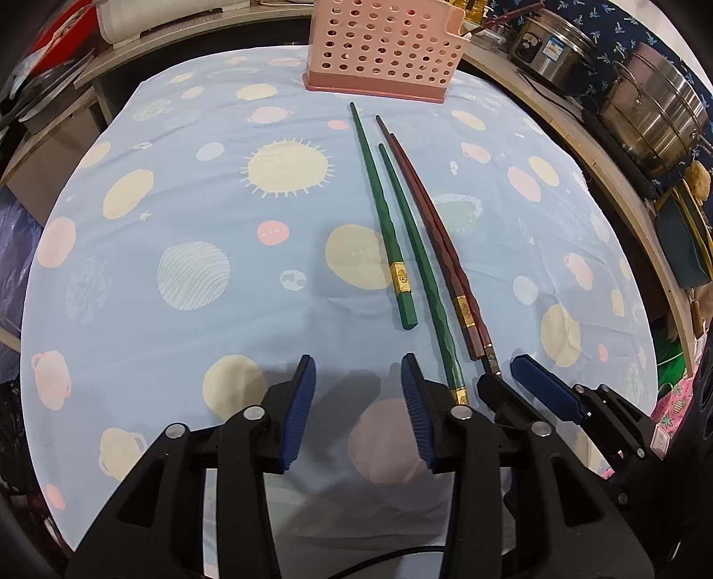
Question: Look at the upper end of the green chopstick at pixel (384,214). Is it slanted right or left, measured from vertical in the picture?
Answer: left

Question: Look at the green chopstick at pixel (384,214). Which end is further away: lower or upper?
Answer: the upper end

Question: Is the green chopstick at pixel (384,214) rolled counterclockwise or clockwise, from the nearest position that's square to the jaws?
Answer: counterclockwise

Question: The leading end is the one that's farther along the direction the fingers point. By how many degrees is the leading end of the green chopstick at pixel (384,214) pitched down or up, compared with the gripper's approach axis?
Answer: up by 50°

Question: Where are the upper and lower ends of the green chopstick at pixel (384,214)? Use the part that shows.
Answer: (350,102) and (411,329)

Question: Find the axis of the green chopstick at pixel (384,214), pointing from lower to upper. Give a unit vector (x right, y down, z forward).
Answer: x=-0.15, y=-0.90, z=0.41

